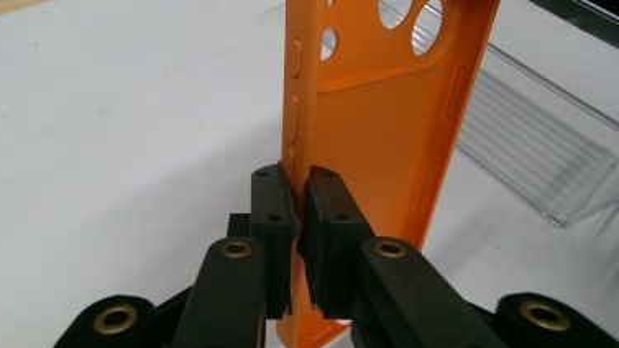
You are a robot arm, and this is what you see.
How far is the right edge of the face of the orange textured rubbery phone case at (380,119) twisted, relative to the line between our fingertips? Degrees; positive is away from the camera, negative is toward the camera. 29
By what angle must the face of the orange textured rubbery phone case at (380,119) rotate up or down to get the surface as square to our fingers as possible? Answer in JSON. {"turn": "up", "degrees": 18}
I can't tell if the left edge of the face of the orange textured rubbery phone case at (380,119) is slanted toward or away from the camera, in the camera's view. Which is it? toward
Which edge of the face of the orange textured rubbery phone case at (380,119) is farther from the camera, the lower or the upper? lower
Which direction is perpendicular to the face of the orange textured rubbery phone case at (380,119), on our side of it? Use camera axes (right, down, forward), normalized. (0.56, 0.48, -0.68)
